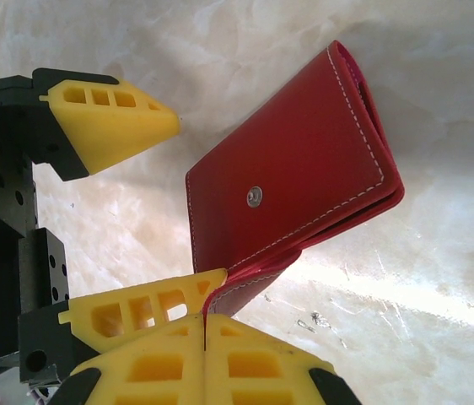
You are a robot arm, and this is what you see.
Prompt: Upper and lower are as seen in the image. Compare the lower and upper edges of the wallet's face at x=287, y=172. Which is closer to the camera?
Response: The lower edge.

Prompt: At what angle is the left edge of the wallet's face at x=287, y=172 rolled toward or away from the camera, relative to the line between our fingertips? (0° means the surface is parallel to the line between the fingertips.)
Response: Away from the camera by 55°.

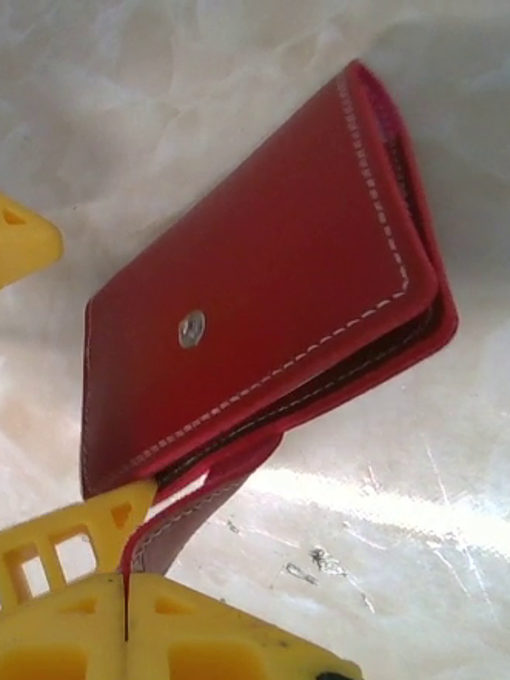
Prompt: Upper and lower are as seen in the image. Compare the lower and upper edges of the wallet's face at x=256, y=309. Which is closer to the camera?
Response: The lower edge.

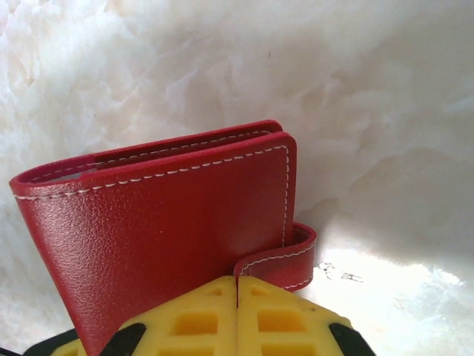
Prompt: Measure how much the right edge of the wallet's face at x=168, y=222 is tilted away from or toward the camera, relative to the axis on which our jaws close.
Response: Away from the camera by 20°.

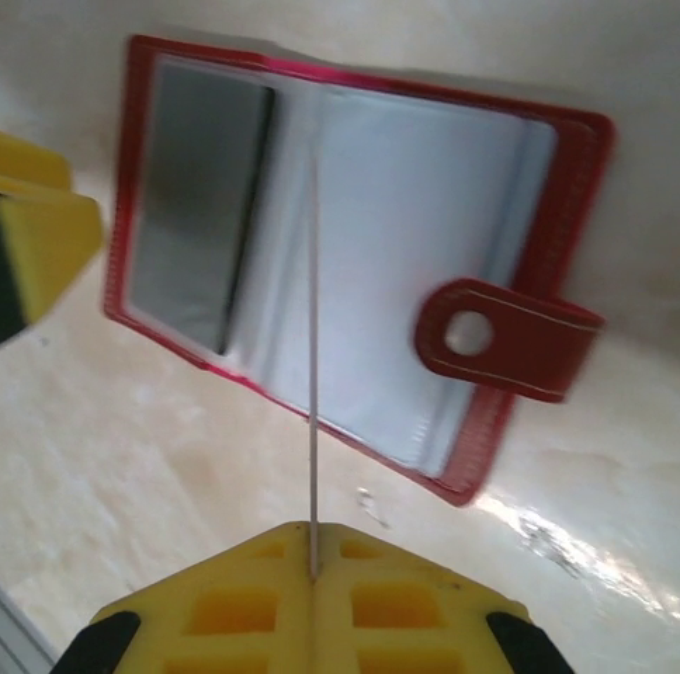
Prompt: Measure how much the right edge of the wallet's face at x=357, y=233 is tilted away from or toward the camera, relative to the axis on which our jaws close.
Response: Toward the camera by 33°.

